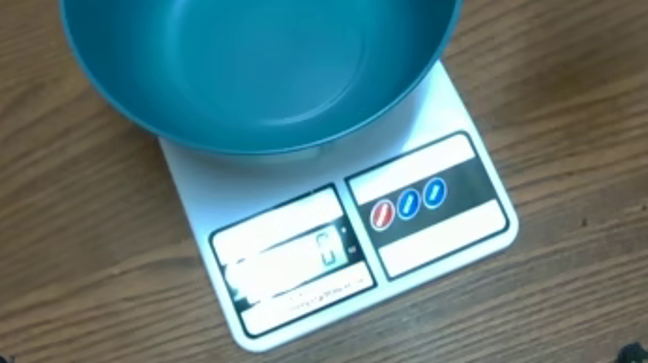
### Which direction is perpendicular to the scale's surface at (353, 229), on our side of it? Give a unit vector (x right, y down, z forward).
x=0.03, y=-0.18, z=-0.98

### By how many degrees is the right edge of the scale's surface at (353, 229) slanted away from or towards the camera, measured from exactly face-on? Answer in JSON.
{"direction": "away", "degrees": 5}

